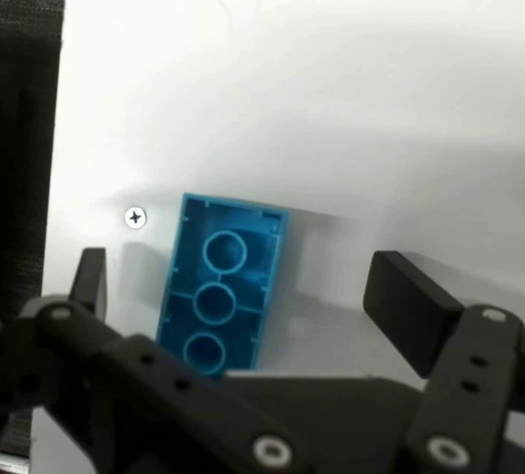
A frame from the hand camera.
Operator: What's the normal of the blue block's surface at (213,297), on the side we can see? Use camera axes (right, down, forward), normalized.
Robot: x=0.02, y=0.01, z=-1.00
